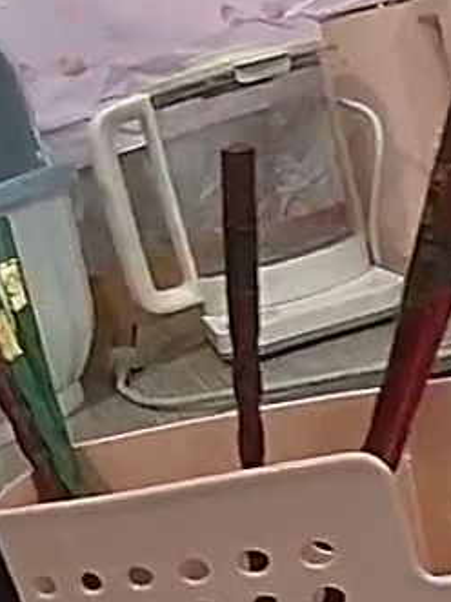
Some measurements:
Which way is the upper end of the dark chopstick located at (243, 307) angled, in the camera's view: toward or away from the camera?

toward the camera

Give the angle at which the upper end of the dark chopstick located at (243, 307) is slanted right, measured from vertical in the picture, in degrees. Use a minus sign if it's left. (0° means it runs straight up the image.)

-3

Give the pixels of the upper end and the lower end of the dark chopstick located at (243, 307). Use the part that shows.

(237, 146) and (253, 468)

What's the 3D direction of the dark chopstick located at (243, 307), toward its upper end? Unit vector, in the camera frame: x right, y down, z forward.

[-0.08, -0.94, -0.34]

